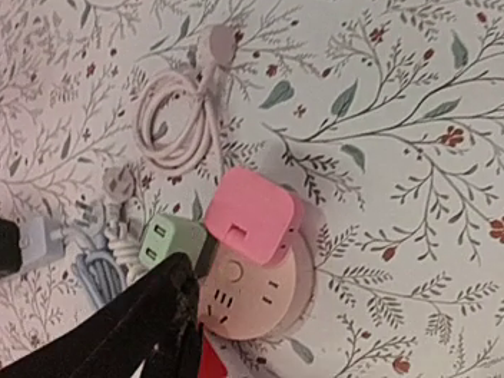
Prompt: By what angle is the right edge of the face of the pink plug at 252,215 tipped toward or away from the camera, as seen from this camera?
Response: Toward the camera by 32 degrees.

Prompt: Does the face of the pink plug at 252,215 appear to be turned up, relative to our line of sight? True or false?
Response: True.

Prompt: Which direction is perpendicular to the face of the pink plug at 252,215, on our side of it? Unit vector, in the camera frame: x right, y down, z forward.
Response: x=-0.53, y=-0.18, z=-0.83

